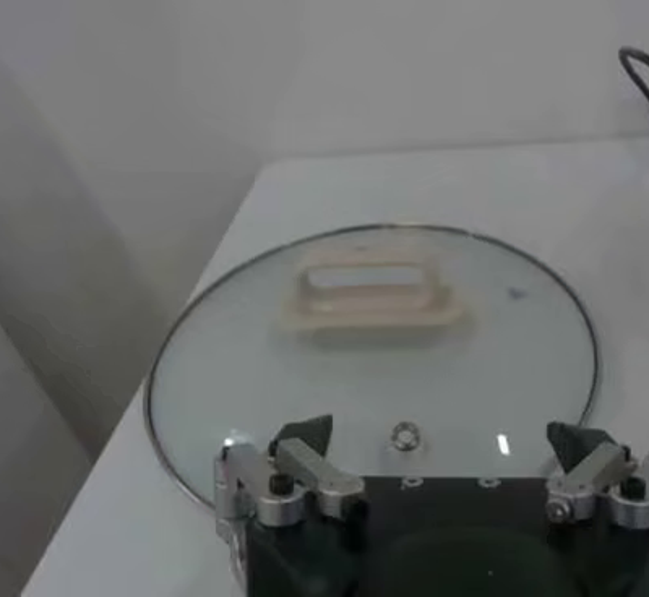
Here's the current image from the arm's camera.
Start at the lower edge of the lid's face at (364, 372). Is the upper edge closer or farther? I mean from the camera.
Farther
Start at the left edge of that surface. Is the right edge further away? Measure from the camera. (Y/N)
N
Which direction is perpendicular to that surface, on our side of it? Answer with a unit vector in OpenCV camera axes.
[-0.17, -0.80, -0.58]
